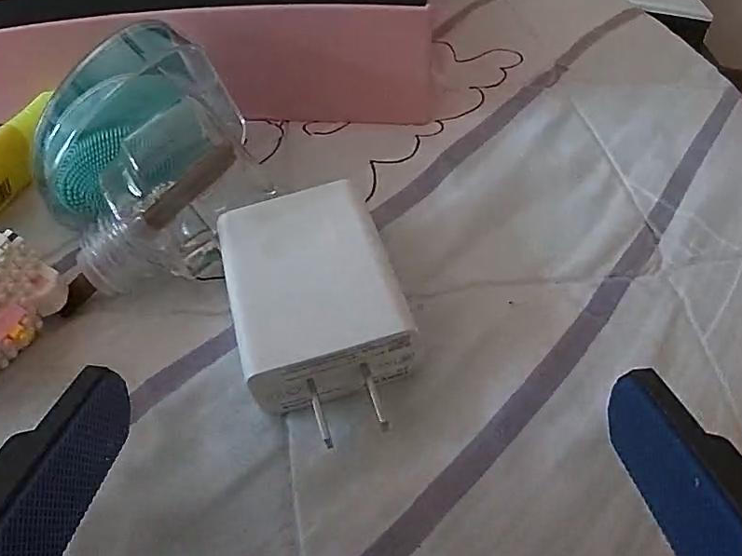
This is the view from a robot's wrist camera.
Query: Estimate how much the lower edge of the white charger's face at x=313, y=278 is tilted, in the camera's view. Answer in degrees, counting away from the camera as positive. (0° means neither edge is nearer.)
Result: -35
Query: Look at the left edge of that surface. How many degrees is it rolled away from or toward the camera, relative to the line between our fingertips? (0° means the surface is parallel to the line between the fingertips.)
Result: 4° away
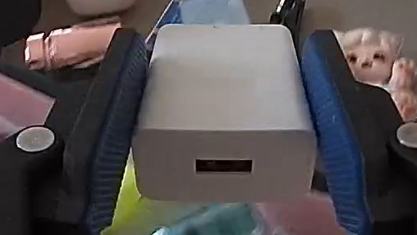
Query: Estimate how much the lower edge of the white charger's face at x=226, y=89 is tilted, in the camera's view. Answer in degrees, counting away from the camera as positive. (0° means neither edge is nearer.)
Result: -50
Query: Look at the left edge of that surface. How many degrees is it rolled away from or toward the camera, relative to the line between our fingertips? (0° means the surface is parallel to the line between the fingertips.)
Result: 3° away
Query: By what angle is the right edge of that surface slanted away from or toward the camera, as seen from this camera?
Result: 4° toward
